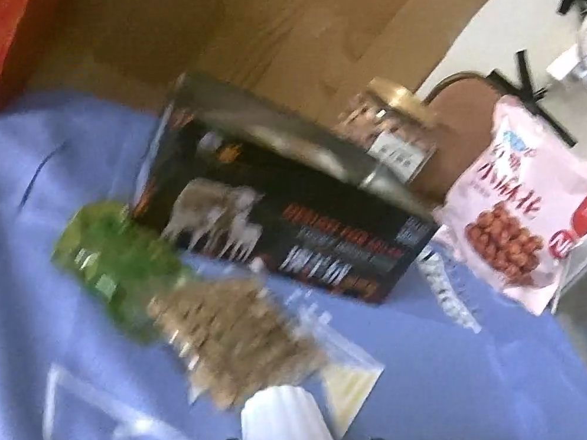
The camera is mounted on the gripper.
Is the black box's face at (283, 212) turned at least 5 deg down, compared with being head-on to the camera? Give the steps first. Normal (right, down, forward): [0.24, 0.49, -0.84]
Result: Yes.
